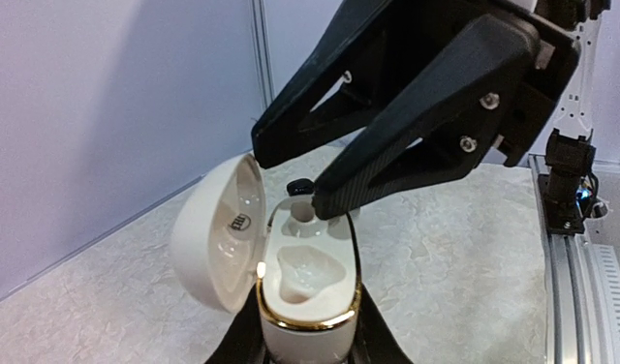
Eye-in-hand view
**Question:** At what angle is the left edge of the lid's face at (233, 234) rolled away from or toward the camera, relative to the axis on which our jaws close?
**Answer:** 66° toward the camera.

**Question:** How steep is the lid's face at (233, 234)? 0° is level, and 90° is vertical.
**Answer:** 79°.

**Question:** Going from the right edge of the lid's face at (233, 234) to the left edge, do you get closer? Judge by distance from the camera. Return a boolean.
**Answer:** True

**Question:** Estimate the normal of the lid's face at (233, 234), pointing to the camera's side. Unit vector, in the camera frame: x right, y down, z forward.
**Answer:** (0.92, -0.11, -0.39)

